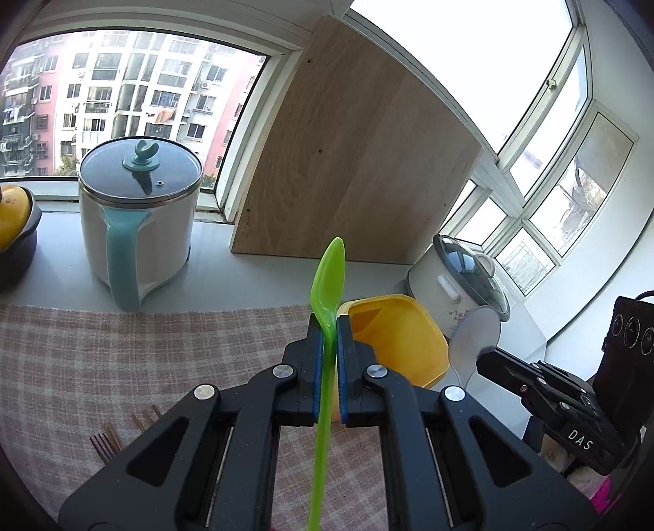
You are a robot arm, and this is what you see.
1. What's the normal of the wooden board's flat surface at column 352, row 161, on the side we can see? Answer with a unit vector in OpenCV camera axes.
x=0.45, y=0.63, z=-0.63
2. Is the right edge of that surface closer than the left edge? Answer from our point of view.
No
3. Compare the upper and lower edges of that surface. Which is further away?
Lower
